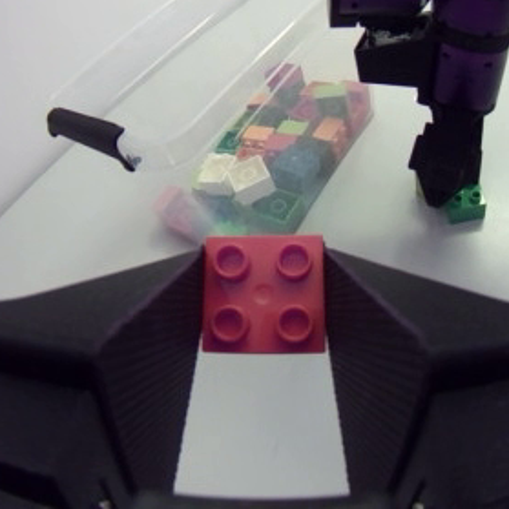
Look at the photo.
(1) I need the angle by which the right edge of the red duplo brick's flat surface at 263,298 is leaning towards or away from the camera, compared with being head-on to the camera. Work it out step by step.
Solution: Normal (right, down, forward): x=-0.08, y=-0.14, z=-0.99
Result: Towards by 3 degrees
